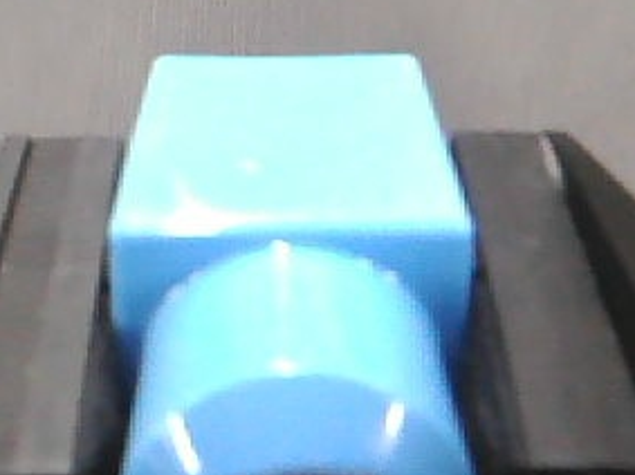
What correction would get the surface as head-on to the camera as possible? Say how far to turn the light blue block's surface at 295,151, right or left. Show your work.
Normal (right, down, forward): x=0.02, y=-0.78, z=-0.62
Result: Turn it left by 1°

